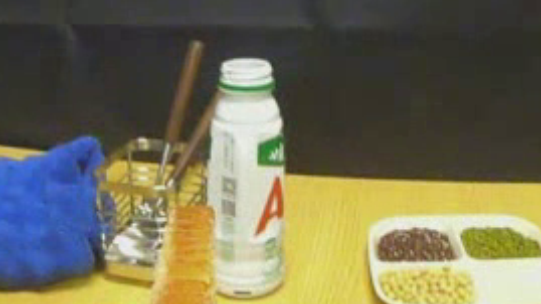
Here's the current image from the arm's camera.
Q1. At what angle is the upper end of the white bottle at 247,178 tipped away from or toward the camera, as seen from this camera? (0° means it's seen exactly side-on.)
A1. 19° toward.

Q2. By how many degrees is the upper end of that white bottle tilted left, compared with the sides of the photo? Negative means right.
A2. 1

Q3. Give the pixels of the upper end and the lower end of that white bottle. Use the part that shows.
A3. 244,59 and 248,296

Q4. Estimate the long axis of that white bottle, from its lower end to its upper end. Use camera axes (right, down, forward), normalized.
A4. [-0.01, -0.96, -0.26]

